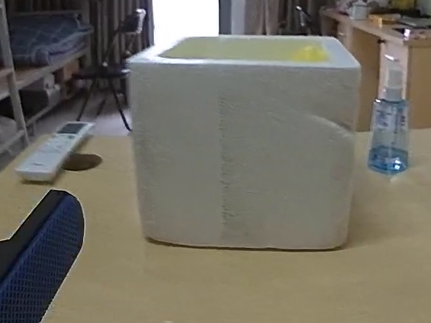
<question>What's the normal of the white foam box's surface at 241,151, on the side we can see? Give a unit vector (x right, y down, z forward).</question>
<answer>(-0.13, 0.40, -0.91)</answer>
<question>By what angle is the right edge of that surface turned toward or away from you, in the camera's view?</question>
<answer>Toward me by 4°.</answer>
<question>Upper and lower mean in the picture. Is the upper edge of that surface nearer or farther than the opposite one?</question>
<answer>Nearer.</answer>
